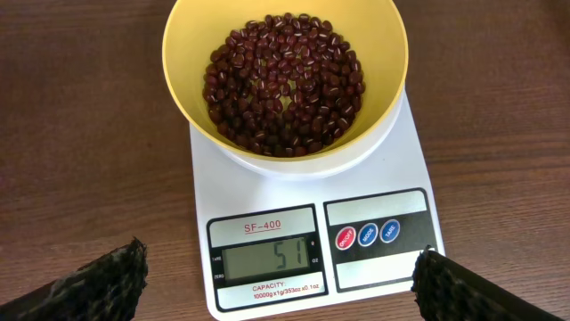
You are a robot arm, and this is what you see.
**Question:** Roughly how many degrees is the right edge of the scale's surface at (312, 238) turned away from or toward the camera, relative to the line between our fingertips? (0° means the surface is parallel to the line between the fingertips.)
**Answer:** 3° away from the camera

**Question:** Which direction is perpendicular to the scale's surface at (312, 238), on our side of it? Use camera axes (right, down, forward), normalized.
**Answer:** x=0.05, y=-0.15, z=-0.99

